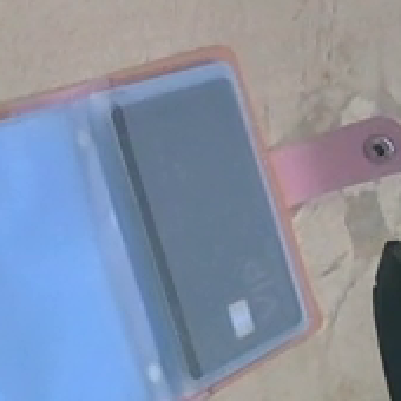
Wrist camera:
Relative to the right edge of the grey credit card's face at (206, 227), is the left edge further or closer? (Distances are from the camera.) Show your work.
Normal (right, down, forward): (0.68, -0.14, -0.72)
Result: closer
